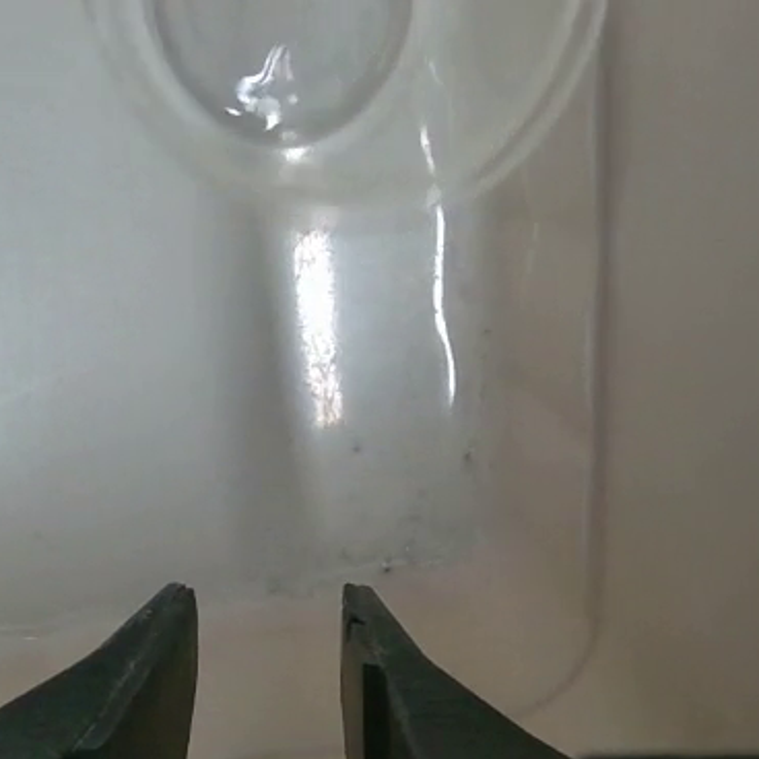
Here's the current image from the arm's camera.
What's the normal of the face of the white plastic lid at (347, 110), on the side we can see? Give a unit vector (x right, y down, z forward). [0.20, 0.29, -0.94]
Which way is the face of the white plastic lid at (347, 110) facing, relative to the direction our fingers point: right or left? Right
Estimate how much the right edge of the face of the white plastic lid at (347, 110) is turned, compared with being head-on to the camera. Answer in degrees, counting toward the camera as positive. -10
